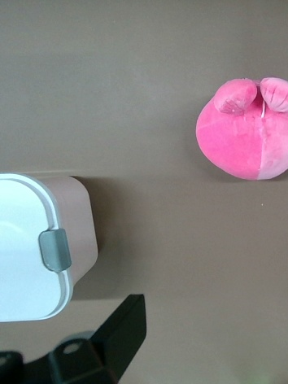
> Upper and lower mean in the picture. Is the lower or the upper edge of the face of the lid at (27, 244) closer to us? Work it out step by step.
Normal (right, down, forward): x=-0.34, y=0.23, z=-0.91
Result: The upper edge.
